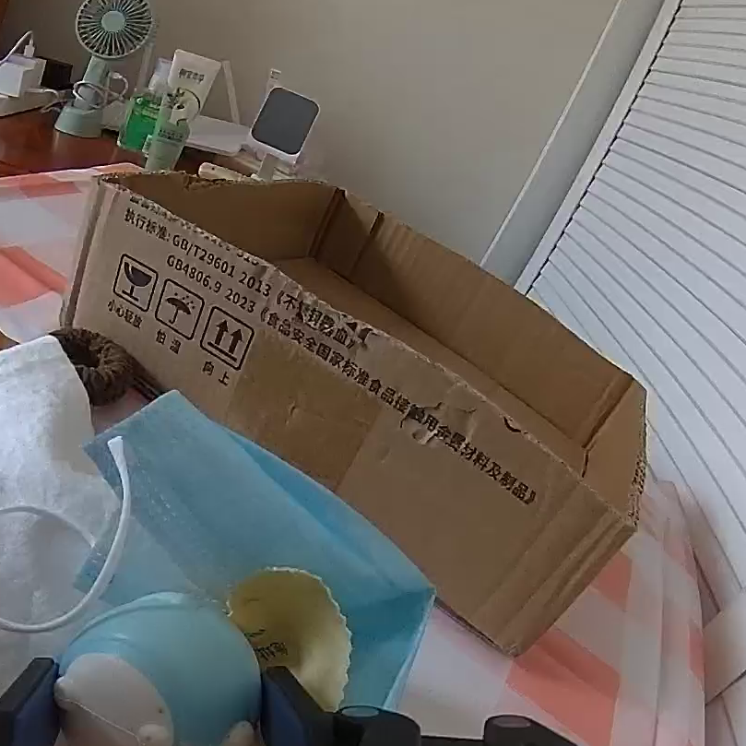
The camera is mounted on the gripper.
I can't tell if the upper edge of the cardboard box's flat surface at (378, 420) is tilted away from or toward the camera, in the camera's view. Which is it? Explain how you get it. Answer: Normal (right, down, forward): [-0.36, 0.23, -0.90]
Result: Toward the camera.
